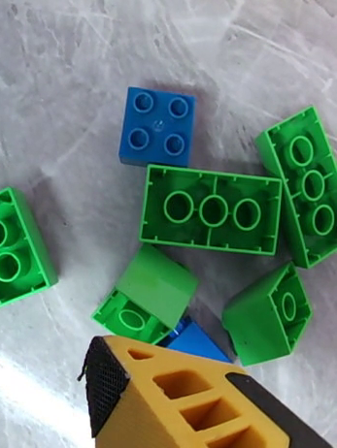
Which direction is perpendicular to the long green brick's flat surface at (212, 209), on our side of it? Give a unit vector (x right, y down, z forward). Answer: x=0.10, y=-0.04, z=-0.99
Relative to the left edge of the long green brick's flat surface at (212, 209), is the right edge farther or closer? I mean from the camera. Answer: farther
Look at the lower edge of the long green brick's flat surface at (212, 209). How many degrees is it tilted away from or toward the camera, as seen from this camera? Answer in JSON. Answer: {"direction": "toward", "degrees": 4}
